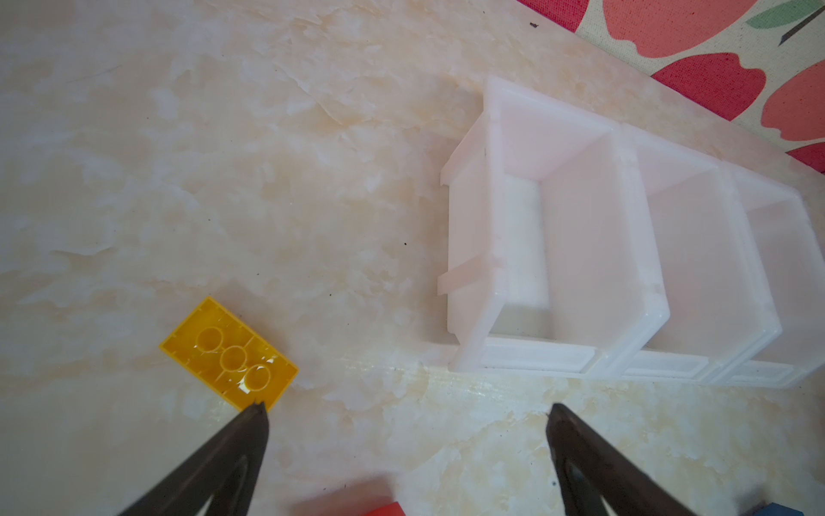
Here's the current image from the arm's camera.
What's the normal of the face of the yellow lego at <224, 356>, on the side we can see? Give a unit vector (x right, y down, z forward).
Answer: (0.34, -0.28, -0.90)
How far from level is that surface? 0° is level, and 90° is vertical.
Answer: 1°
